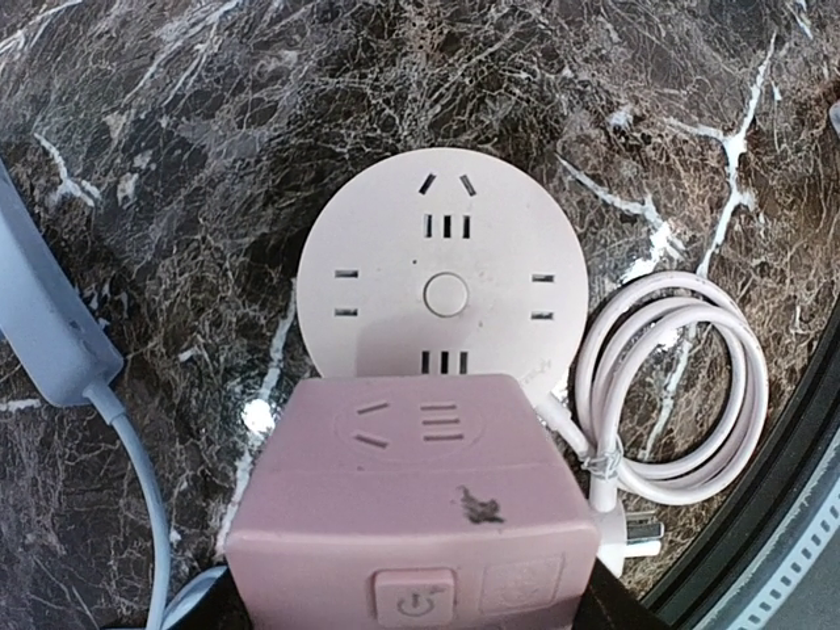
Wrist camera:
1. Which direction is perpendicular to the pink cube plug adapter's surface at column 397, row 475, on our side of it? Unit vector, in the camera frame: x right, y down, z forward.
(-0.01, -0.96, -0.29)
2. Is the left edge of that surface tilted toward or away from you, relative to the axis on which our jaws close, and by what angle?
0 degrees.
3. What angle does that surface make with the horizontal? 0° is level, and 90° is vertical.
77 degrees.
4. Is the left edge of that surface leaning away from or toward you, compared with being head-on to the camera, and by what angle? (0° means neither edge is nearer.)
3 degrees away from me.
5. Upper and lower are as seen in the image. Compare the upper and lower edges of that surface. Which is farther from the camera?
The upper edge.
